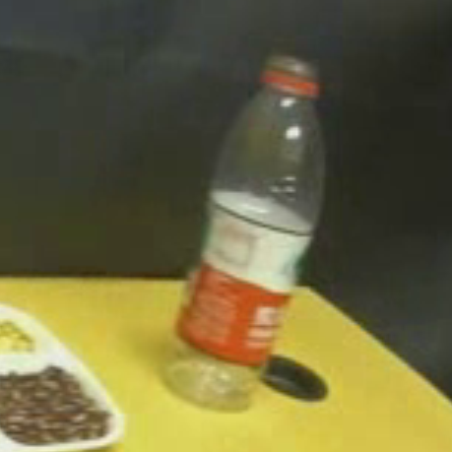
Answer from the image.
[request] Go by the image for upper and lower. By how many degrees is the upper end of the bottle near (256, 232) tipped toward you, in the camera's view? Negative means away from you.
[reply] 7
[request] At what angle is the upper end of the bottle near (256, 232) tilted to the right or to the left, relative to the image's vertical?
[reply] Right by 14 degrees.
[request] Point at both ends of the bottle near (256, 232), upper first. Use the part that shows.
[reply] (289, 56) and (203, 406)
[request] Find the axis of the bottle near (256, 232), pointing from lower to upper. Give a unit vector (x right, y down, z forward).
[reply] (0.26, -0.96, -0.11)
